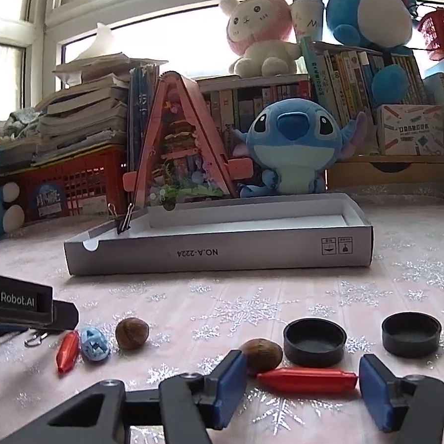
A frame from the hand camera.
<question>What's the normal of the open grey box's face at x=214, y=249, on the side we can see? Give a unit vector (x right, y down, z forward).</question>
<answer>[-0.22, 0.19, -0.96]</answer>
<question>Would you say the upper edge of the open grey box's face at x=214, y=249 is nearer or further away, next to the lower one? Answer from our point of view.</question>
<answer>Nearer.</answer>
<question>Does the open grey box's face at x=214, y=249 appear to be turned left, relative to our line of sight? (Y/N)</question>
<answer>Y</answer>
